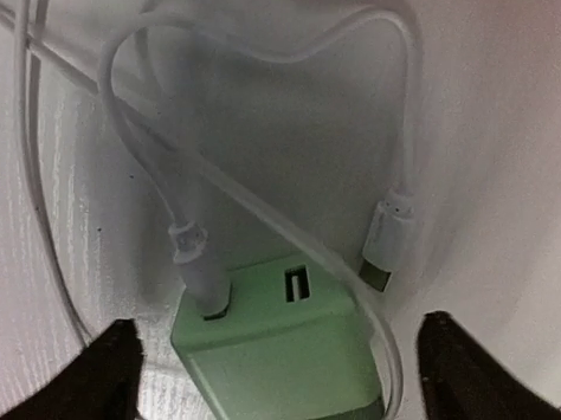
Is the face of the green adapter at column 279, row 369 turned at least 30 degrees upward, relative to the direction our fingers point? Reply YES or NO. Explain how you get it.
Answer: Normal (right, down, forward): x=-0.02, y=0.38, z=-0.93
Fingers: x=-0.01, y=-0.60, z=0.80
Result: NO
